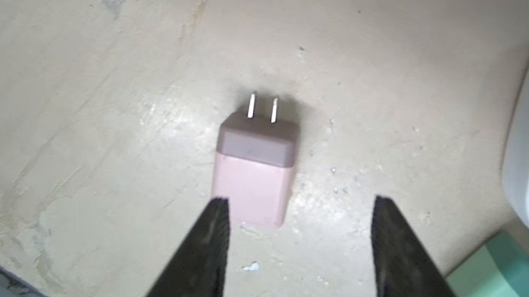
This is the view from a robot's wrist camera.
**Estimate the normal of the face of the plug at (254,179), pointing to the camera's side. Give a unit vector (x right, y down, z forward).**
x=-0.20, y=0.38, z=-0.90

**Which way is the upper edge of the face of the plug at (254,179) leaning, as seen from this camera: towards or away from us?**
Towards us

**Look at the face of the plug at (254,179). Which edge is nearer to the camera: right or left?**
The right edge

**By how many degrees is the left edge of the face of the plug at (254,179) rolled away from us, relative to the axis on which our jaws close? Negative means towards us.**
7

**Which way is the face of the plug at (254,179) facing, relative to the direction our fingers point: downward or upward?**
Upward

